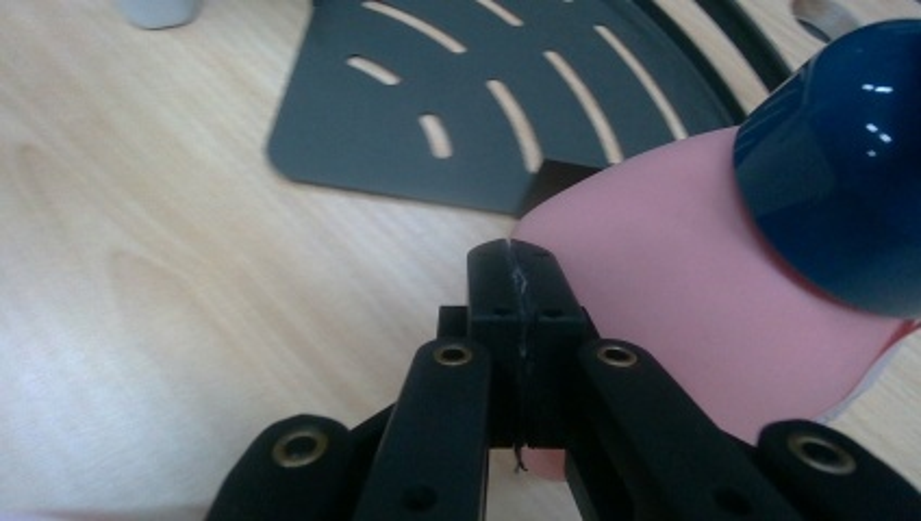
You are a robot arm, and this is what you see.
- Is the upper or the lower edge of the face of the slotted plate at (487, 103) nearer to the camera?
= Lower.
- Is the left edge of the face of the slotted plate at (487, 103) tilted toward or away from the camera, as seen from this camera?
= Toward.
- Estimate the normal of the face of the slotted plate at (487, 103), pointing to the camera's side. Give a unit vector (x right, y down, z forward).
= x=0.16, y=-0.44, z=-0.88
